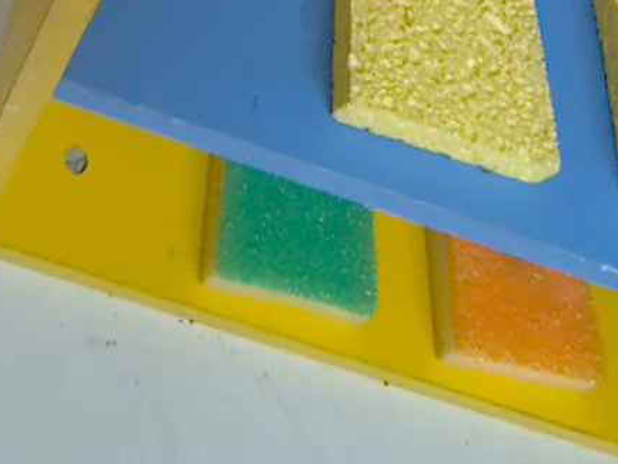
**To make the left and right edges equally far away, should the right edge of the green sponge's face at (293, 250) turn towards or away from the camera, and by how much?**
turn it 22° towards the camera

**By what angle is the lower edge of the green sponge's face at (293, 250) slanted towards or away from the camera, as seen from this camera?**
15° towards

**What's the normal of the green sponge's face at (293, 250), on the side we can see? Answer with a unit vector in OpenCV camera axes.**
[0.38, -0.25, -0.89]

